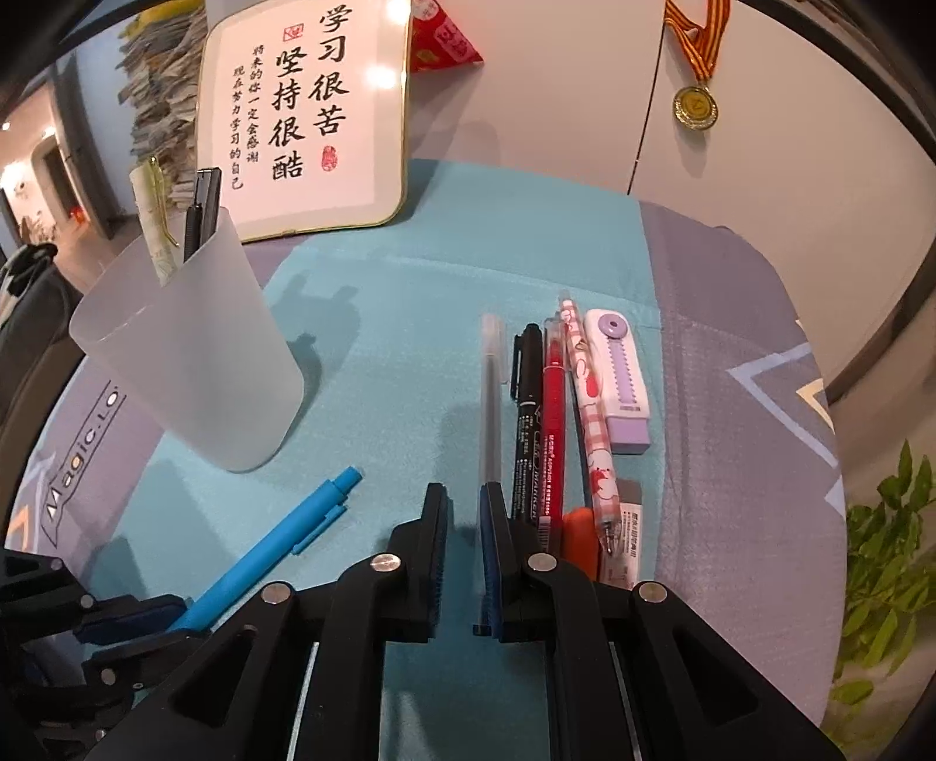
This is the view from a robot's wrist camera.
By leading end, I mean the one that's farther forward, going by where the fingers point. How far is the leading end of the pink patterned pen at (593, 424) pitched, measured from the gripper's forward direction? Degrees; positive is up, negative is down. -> 41
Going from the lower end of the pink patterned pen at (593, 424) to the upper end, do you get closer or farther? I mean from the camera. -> Farther.
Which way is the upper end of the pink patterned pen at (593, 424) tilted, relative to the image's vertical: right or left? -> Left.
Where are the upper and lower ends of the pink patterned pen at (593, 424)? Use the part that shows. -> (565, 294) and (611, 555)
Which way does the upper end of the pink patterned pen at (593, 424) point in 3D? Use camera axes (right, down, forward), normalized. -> [0.02, -0.80, 0.60]
